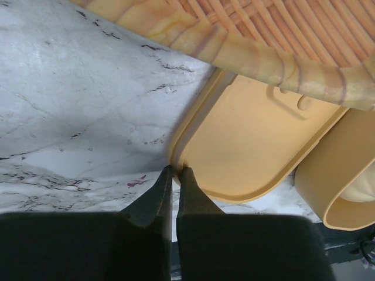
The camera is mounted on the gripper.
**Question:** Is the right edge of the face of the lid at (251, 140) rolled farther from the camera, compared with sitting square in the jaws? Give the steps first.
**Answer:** Normal (right, down, forward): [0.23, 0.59, -0.77]
Line between the fingertips: [1.00, 0.00, -0.01]
Result: yep

